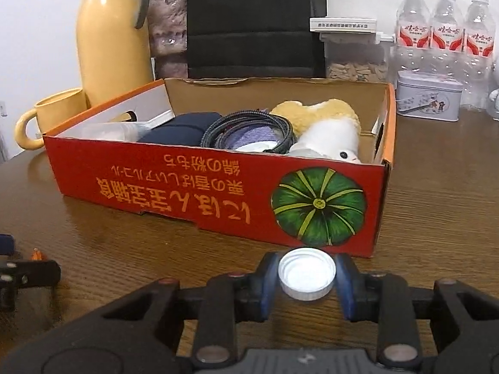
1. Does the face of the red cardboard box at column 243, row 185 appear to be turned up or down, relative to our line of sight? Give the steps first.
Normal (right, down, forward): (-0.38, 0.53, -0.76)
Result: down
